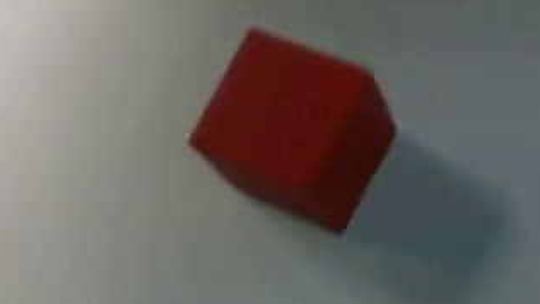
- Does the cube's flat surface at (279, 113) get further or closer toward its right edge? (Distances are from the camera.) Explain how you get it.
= Normal (right, down, forward): (-0.32, -0.32, -0.89)
Result: closer
